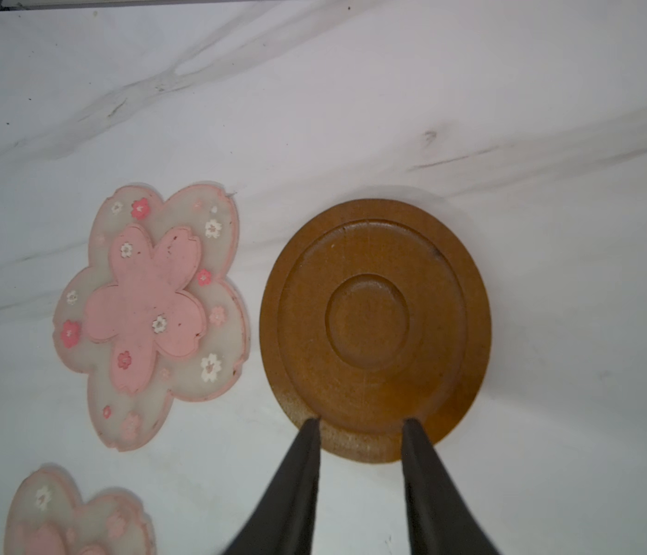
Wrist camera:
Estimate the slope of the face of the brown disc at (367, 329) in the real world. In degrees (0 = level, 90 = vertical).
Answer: 3 deg
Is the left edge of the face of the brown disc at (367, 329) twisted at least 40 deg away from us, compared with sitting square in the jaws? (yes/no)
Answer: No
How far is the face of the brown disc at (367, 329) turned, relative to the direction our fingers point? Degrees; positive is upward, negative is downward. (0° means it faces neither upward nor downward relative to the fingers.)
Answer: 34
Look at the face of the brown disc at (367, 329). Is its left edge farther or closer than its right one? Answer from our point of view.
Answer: Farther
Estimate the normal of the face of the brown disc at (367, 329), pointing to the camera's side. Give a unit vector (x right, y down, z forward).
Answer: [-0.38, -0.10, -0.92]
